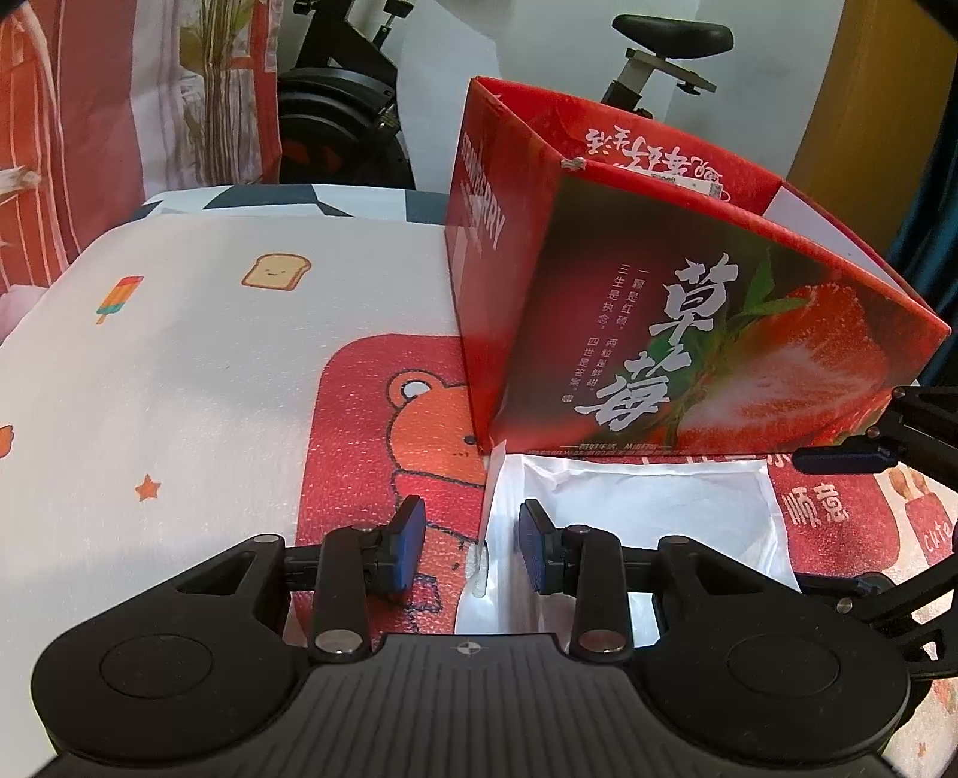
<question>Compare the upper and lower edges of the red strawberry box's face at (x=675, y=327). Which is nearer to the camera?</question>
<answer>Upper.</answer>
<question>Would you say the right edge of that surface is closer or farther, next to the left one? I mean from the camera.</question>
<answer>Farther.</answer>
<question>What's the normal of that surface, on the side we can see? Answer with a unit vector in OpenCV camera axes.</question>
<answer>x=0.10, y=0.71, z=-0.69</answer>
